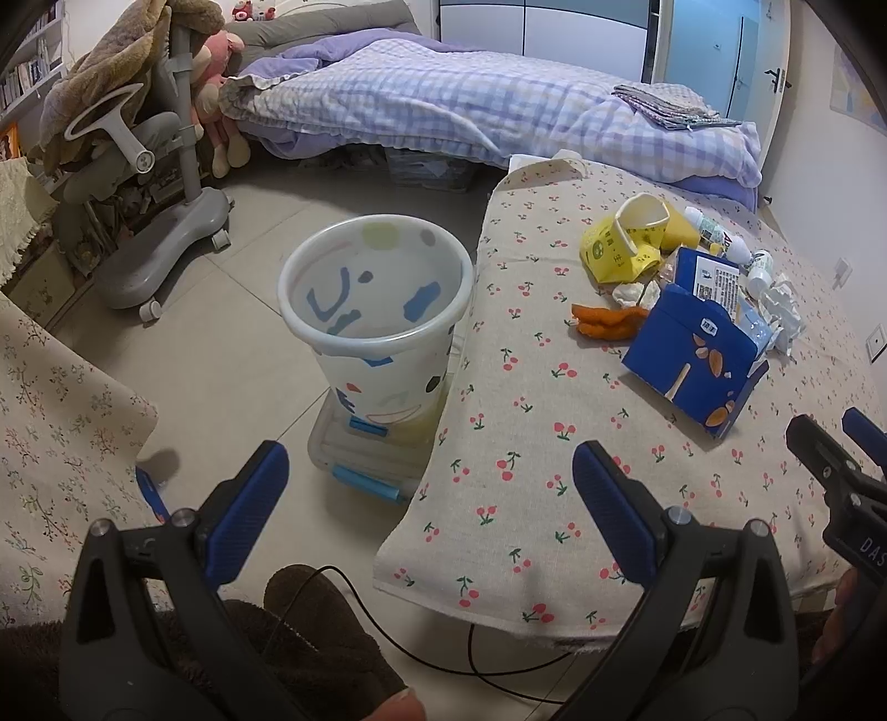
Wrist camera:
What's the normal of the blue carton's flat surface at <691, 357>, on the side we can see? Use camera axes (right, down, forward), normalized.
[-0.51, -0.04, -0.86]

